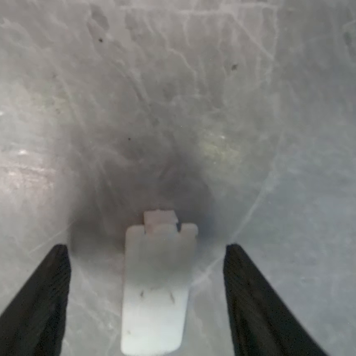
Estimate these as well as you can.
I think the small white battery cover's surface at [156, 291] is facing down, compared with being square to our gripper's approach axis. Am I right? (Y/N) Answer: N
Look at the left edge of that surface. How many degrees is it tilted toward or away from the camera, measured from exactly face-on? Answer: toward the camera by 9 degrees
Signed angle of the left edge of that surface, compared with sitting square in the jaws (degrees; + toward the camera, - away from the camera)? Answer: 4
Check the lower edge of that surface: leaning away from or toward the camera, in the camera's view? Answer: away from the camera
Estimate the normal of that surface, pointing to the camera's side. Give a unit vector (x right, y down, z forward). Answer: [0.17, 0.54, -0.82]
